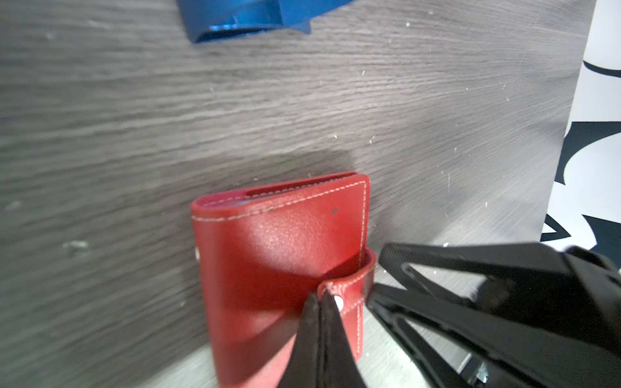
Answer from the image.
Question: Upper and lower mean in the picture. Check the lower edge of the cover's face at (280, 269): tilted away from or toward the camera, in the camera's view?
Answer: Away from the camera

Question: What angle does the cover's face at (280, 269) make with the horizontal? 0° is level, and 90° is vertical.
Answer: 1°

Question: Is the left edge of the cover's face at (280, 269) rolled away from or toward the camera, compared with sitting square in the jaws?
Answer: Toward the camera

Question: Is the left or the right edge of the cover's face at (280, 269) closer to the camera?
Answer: The left edge

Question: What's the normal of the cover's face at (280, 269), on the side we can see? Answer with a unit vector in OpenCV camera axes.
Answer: [0.53, 0.25, -0.81]

